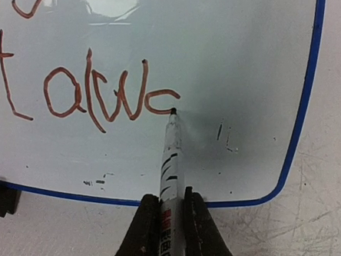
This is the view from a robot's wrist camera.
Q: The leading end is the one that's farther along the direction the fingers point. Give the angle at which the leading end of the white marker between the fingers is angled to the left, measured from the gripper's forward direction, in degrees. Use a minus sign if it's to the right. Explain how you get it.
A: Ends: upper (173, 108); lower (170, 255)
Axis, lower to upper (right, down, forward): x=0.02, y=-0.53, z=0.85
Fingers: x=0.00, y=-0.62, z=0.79
Result: -1
